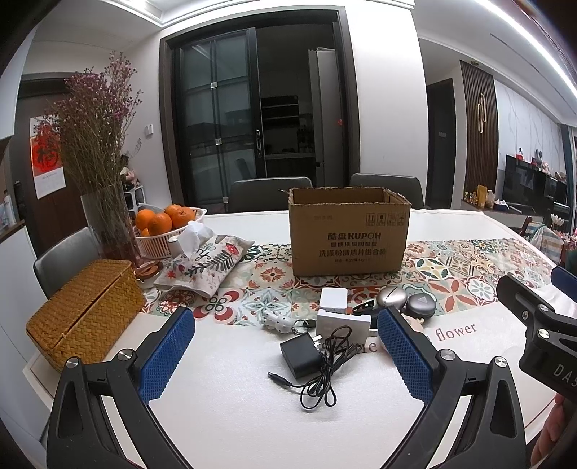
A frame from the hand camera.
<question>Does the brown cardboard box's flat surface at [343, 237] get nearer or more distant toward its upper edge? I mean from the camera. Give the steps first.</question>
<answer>Normal (right, down, forward): (-0.04, 0.41, -0.91)
Result: Nearer</answer>
